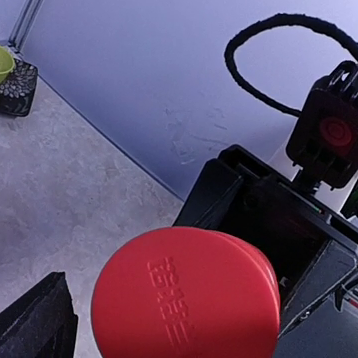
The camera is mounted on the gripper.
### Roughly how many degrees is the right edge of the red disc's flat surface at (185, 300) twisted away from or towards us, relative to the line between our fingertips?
5 degrees towards.

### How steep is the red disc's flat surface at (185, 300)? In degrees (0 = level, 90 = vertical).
55 degrees.

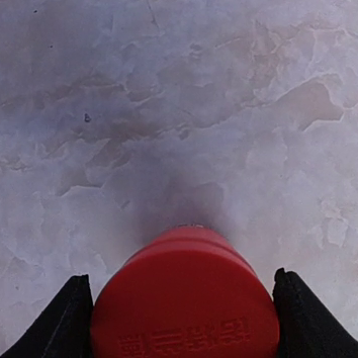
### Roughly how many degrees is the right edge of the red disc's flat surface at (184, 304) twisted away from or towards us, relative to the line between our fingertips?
3 degrees towards.

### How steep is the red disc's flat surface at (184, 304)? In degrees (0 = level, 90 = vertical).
6 degrees.

